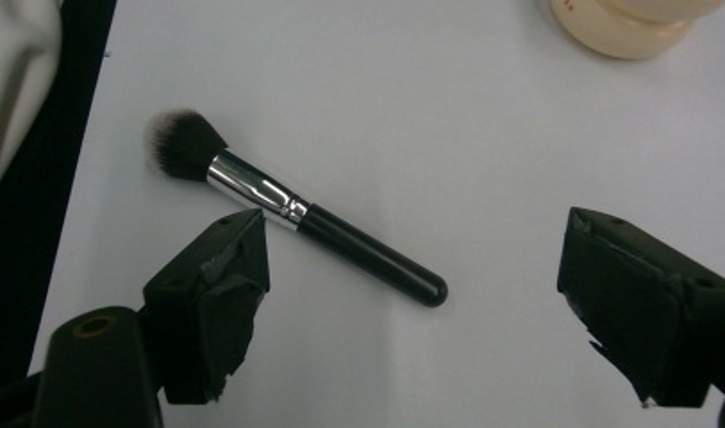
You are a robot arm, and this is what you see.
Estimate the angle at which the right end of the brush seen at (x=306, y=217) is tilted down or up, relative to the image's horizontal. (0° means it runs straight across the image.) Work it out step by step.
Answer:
Ends: right (x=445, y=298); left (x=148, y=125)
Result: 30° down
